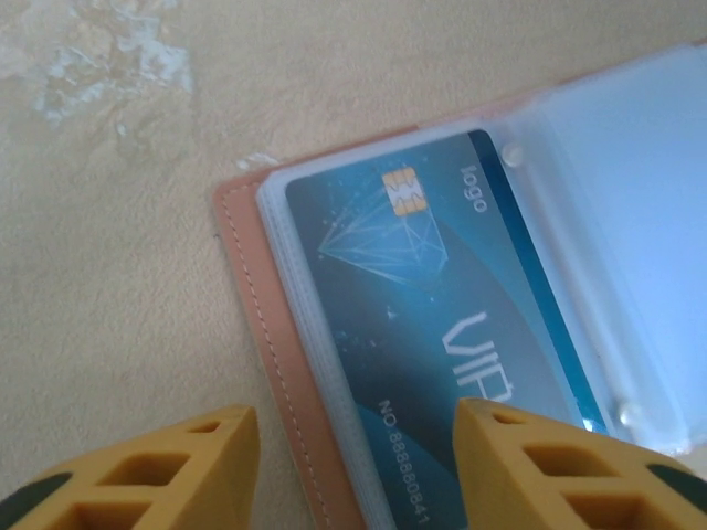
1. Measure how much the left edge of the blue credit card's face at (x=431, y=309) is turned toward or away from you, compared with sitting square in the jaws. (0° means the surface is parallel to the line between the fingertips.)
7 degrees toward me.
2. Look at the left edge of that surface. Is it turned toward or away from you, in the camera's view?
Toward me.
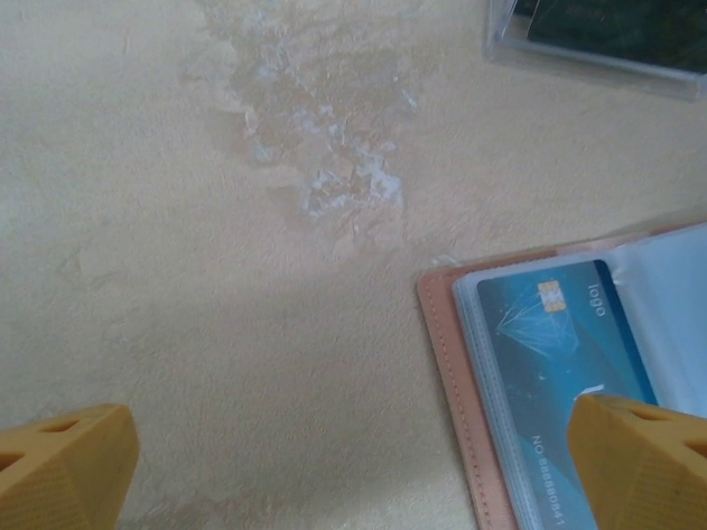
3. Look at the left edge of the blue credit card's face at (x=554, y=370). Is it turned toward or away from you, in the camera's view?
Toward me.
